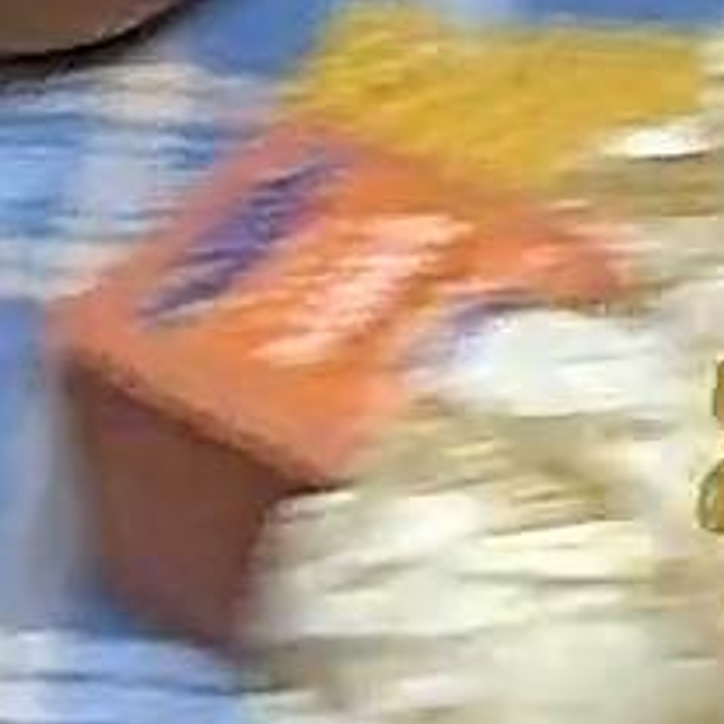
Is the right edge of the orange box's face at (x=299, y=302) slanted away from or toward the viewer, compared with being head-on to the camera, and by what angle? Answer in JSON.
{"direction": "toward", "degrees": 6}
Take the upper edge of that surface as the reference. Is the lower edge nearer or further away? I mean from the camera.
Nearer.
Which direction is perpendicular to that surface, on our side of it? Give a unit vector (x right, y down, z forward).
(-0.05, -0.70, -0.71)
